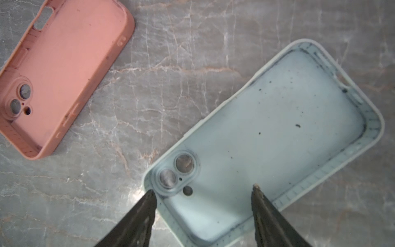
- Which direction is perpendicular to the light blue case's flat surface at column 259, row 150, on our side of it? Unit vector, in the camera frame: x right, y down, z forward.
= (-0.19, 0.04, -0.98)
